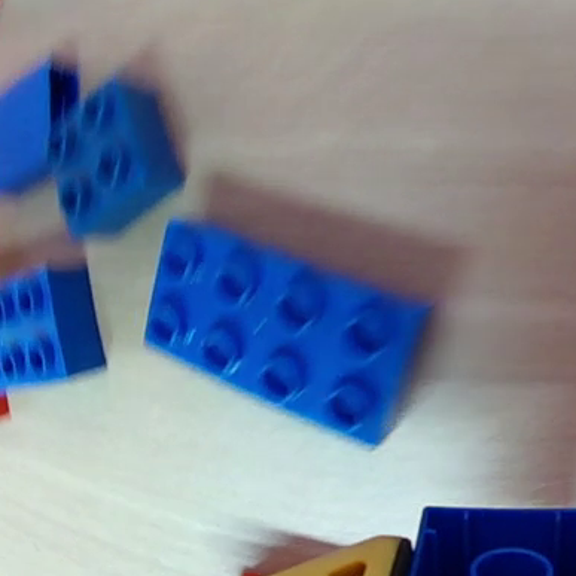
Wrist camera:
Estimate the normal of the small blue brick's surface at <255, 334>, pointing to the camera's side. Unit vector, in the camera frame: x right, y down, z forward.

(-0.43, 0.06, -0.90)

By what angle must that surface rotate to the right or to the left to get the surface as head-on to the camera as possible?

Turn it 29 degrees to the right

